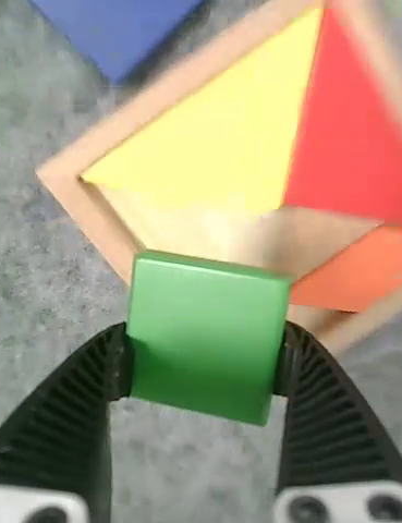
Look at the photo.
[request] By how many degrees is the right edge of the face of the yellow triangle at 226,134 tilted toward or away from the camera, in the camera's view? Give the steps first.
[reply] Normal (right, down, forward): [0.06, 0.25, -0.97]
Result: away by 7 deg
